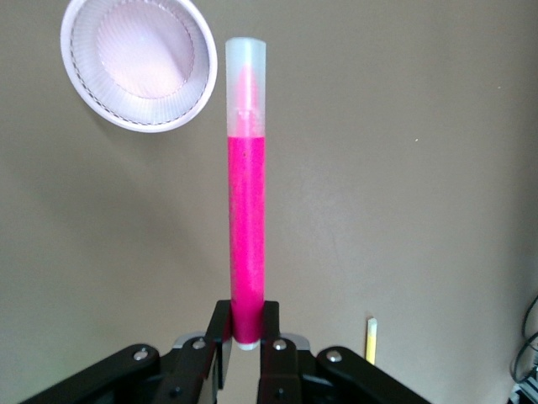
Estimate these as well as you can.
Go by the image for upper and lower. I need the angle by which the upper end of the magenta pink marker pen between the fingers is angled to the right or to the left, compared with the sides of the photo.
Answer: 0 degrees
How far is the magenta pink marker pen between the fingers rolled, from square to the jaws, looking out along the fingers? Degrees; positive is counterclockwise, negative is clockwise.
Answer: -1
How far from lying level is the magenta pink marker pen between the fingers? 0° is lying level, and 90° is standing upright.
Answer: 16 degrees
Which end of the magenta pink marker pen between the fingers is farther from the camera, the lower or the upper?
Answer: lower
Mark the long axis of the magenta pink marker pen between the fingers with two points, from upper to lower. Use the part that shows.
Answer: x=246, y=38 and x=246, y=349
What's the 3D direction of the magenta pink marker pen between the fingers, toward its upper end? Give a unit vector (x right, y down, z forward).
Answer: x=0.01, y=-0.98, z=-0.19
